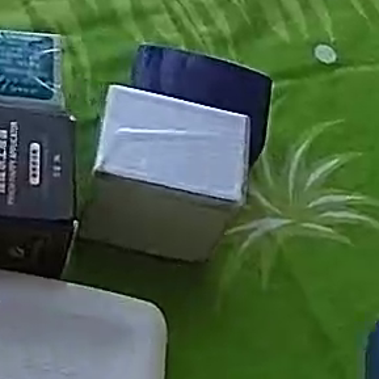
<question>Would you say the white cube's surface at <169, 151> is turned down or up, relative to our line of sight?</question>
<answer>Up.</answer>
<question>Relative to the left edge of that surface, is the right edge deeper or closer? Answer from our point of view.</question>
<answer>Deeper.</answer>
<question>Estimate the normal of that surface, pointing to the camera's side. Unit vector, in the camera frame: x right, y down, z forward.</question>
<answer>[0.27, -0.51, -0.82]</answer>
